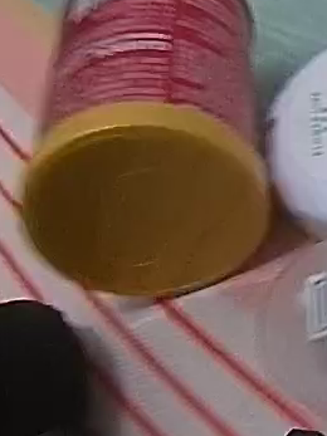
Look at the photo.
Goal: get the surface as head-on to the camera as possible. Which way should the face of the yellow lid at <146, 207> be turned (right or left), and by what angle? Turn it 3 degrees right.
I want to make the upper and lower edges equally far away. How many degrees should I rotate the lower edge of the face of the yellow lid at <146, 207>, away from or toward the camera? Turn it 48 degrees toward the camera.
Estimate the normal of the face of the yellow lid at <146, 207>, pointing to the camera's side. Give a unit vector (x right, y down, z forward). (-0.01, 0.75, -0.66)
